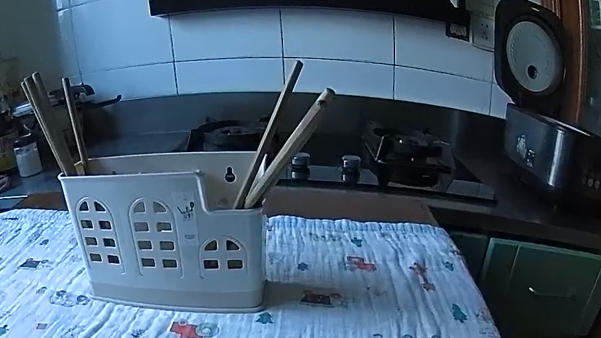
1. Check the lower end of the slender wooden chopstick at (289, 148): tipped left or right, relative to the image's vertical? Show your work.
Ends: lower (246, 208); upper (332, 90)
Result: Left.
